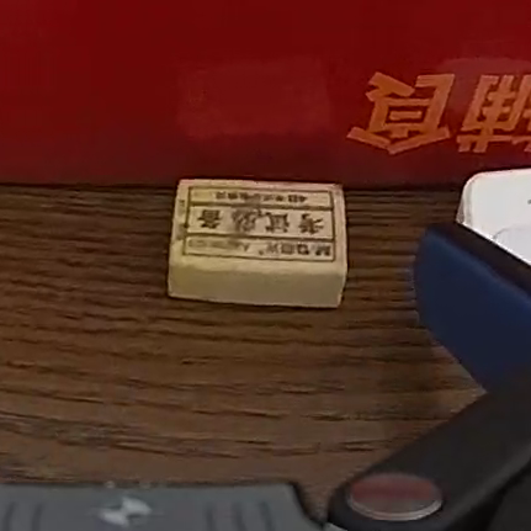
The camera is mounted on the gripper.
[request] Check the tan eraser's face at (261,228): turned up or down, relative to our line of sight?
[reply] Up.
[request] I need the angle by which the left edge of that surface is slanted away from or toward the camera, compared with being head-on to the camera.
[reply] 5° toward the camera.
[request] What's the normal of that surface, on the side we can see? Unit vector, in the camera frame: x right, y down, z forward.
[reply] (0.07, -0.57, -0.82)
